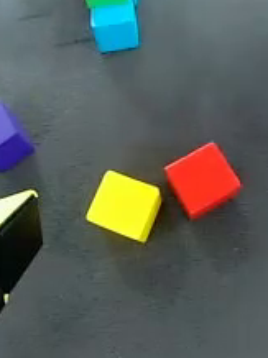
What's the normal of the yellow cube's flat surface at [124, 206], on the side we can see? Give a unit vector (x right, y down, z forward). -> (-0.14, -0.23, -0.96)
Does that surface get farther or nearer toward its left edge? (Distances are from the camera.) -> Farther
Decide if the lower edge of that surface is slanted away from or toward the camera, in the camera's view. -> Toward
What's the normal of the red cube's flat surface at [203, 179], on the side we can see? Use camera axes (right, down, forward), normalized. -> (-0.16, -0.22, -0.96)
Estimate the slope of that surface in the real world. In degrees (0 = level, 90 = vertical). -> 2 deg
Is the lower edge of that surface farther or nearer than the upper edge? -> Nearer
